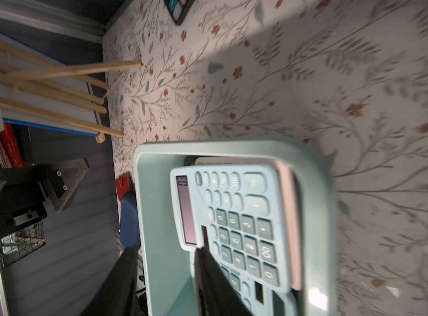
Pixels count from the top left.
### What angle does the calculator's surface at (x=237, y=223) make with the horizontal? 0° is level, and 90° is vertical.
2 degrees

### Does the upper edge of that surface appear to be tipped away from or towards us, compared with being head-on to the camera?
Towards

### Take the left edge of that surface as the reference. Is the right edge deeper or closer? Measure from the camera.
Closer

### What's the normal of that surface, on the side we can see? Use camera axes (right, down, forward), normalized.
x=-0.60, y=0.16, z=-0.78

